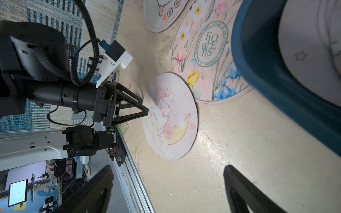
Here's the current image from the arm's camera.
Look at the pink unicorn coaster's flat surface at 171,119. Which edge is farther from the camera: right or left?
Left
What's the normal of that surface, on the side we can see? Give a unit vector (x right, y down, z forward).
[-0.70, -0.01, -0.71]
